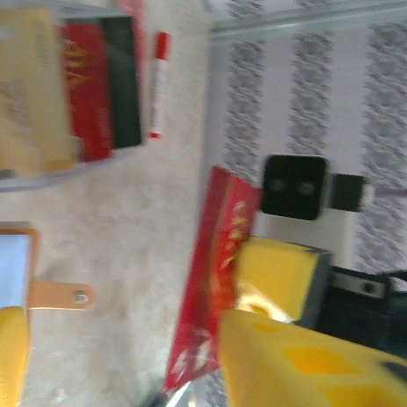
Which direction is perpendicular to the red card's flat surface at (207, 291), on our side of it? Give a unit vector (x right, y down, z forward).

[0.85, 0.14, -0.52]

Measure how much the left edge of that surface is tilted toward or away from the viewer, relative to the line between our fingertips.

Toward the viewer by 45°.

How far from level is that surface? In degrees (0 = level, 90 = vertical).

19°.

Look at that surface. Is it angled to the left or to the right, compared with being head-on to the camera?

To the right.

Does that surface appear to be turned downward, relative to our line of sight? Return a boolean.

True

